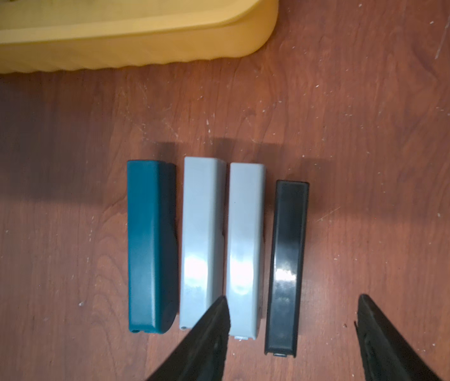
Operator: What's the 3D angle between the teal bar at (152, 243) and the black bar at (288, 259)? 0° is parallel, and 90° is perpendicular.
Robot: 6 degrees
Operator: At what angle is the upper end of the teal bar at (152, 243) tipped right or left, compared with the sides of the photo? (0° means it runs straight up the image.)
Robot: 1 degree left
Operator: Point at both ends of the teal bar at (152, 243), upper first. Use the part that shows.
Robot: (150, 160) and (155, 335)
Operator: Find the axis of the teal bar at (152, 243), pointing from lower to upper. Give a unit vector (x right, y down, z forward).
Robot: x=-0.03, y=-1.00, z=0.00
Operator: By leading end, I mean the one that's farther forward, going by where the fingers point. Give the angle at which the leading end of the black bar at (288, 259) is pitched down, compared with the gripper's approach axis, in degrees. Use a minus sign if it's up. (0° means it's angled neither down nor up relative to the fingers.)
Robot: -66
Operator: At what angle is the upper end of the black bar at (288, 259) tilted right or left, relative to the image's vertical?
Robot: 4 degrees right
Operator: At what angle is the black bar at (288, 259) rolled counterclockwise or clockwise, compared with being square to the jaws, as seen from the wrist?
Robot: 4 degrees clockwise
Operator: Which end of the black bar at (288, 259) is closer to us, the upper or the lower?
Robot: upper
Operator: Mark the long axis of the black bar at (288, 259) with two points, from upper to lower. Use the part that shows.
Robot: (293, 181) and (282, 356)
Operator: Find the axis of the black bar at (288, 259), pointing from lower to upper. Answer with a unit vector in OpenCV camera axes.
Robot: x=0.05, y=-1.00, z=-0.08
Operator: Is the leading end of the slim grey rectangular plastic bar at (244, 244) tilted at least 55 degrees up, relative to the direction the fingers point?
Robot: yes
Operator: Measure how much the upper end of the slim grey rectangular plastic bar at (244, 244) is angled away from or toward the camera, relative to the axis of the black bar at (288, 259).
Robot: 1 degree away
